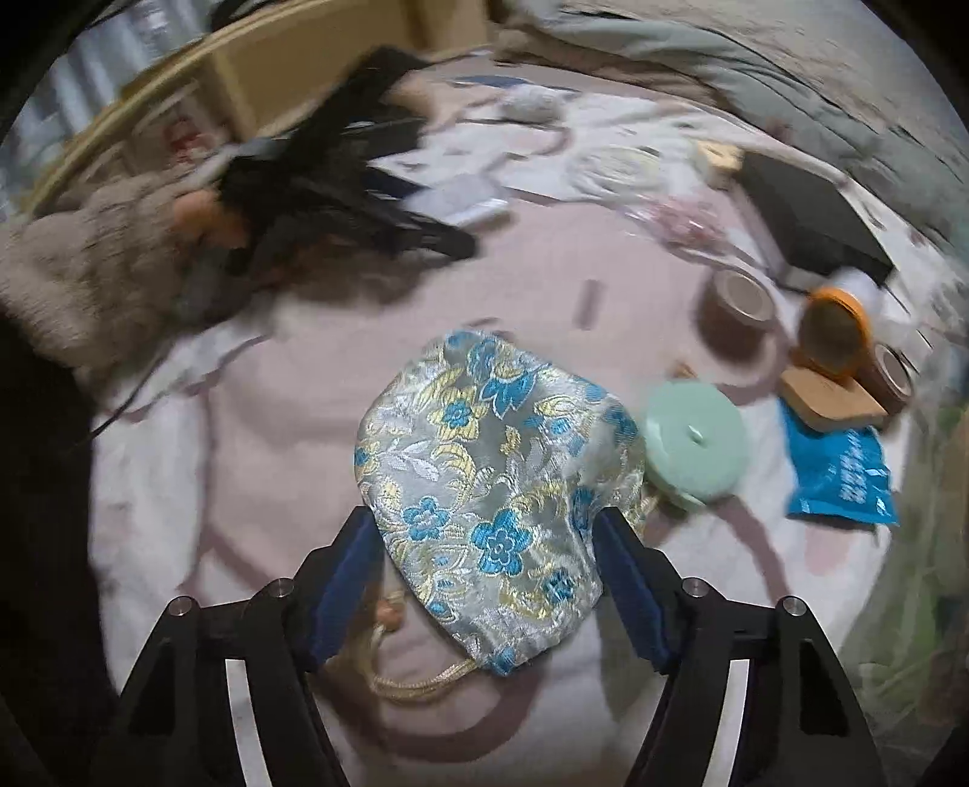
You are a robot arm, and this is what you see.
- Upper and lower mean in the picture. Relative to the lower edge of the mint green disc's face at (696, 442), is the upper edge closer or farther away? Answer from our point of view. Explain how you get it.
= Normal (right, down, forward): [-0.09, -0.54, -0.84]
Result: farther away
